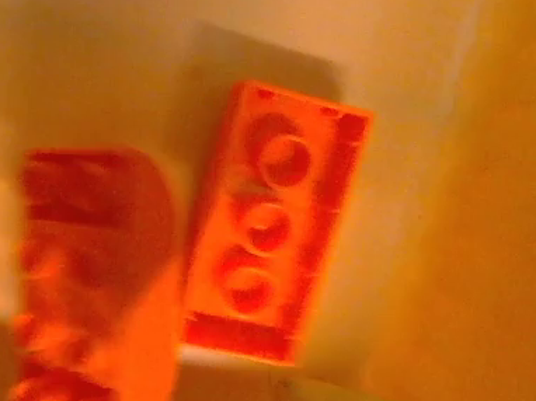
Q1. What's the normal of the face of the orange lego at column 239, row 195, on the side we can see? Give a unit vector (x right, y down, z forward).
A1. x=0.29, y=0.18, z=-0.94

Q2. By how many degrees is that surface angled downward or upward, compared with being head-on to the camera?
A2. 10 degrees downward.

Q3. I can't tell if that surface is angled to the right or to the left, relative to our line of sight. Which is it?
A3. To the right.

